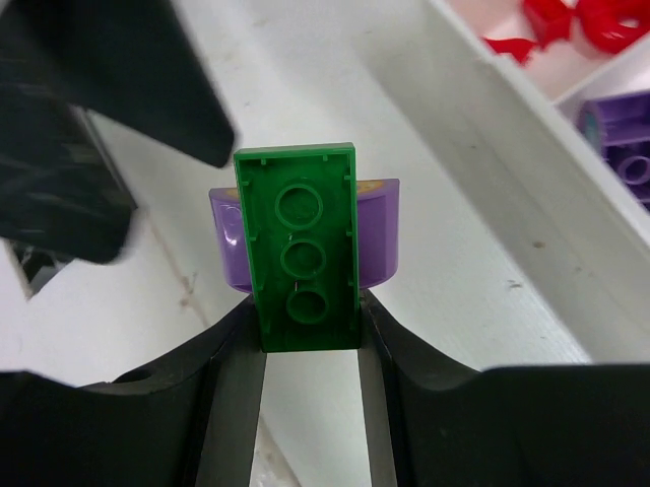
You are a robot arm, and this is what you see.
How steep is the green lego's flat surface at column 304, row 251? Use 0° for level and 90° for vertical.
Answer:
33°
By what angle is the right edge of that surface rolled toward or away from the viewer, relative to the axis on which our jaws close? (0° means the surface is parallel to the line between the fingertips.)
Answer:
Away by 3°
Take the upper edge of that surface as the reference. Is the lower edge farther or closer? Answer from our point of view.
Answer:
Farther
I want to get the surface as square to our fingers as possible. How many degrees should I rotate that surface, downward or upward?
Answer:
Turn it down by 29°
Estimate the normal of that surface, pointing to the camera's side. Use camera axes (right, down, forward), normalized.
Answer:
[0.05, 0.35, -0.94]
